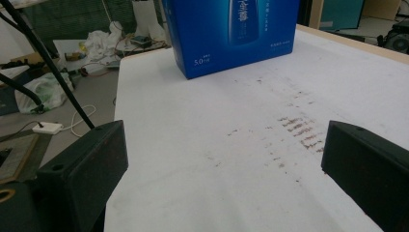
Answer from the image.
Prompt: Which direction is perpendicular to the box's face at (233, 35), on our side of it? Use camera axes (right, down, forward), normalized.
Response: [0.31, 0.51, -0.80]

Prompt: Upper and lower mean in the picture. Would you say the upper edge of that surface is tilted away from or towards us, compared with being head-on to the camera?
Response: towards

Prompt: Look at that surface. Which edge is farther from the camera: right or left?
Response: right

